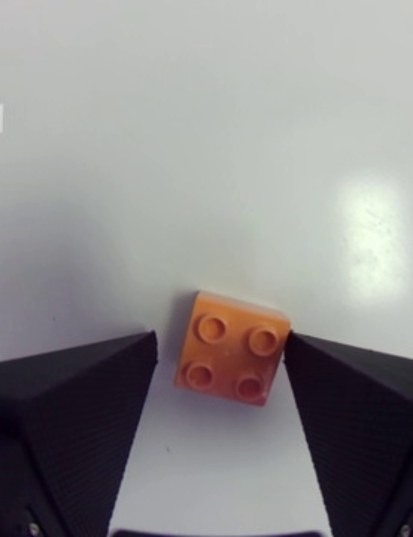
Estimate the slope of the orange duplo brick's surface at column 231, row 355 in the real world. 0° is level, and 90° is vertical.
5°
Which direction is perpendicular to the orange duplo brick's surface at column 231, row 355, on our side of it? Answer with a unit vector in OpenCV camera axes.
(0.04, 0.05, -1.00)
